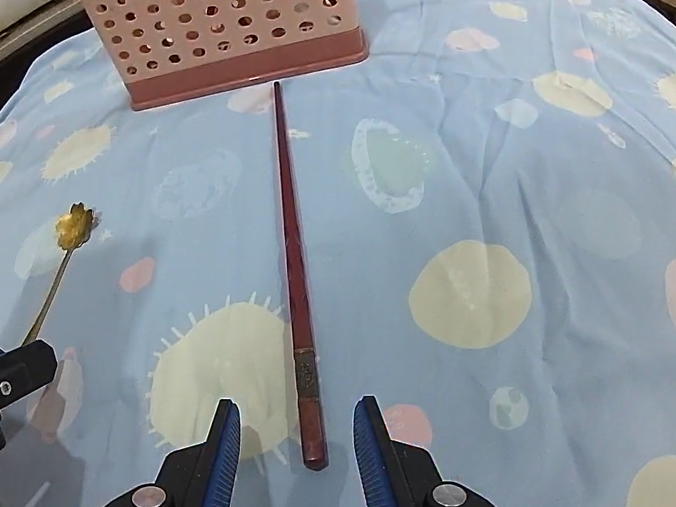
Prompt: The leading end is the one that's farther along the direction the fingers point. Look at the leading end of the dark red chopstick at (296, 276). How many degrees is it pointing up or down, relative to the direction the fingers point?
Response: 39° up

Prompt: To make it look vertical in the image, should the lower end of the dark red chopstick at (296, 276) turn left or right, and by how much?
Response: turn it 6° left

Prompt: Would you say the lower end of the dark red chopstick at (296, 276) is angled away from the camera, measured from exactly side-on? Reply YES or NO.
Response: NO

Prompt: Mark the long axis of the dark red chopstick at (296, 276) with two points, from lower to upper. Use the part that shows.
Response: (316, 470) and (275, 82)

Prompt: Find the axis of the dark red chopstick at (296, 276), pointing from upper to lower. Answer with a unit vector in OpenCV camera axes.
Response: x=0.14, y=0.74, z=-0.66

